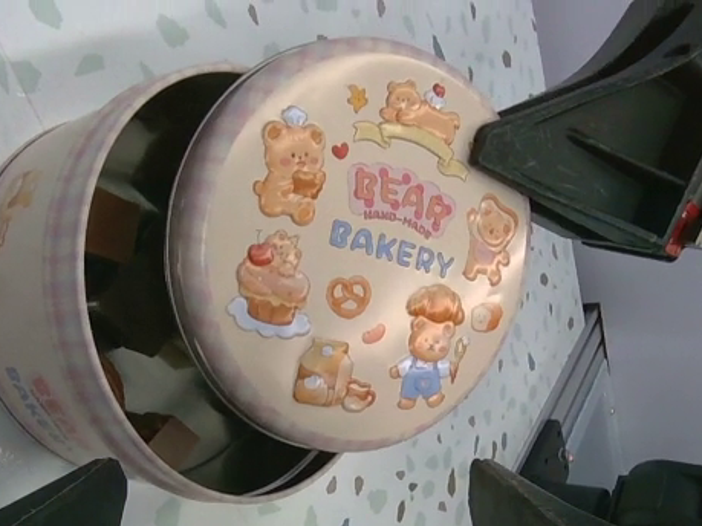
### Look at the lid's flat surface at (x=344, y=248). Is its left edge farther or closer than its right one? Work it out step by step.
Normal (right, down, forward): (0.48, 0.00, -0.88)
Result: closer

